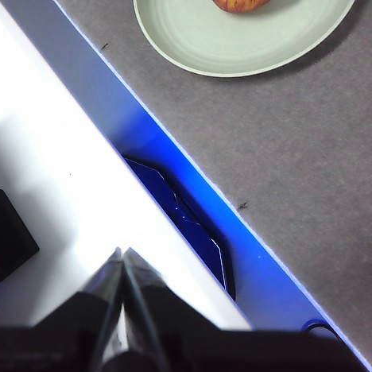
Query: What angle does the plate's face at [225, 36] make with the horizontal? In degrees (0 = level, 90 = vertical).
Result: 5°
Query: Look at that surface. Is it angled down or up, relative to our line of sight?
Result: Up
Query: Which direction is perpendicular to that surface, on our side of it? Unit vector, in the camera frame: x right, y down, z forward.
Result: x=-0.13, y=-0.21, z=-0.97
